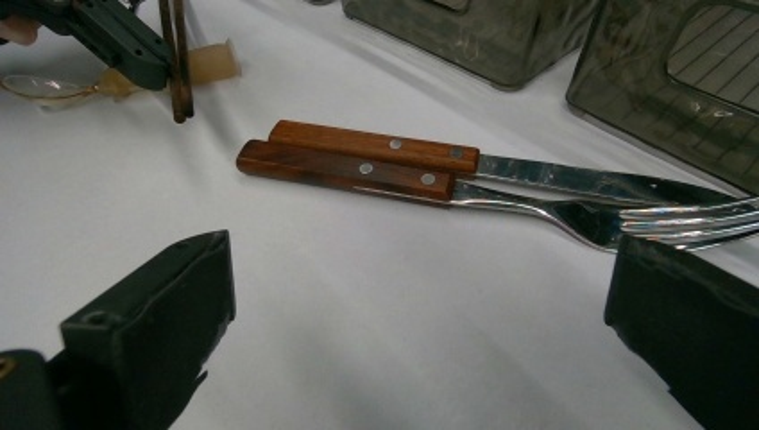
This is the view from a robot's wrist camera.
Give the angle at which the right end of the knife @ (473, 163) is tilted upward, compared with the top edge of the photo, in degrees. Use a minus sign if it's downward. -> -9
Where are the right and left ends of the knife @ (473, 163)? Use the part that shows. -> (732, 205) and (269, 130)
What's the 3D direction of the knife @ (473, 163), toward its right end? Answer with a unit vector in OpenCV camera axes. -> x=0.97, y=0.19, z=-0.17
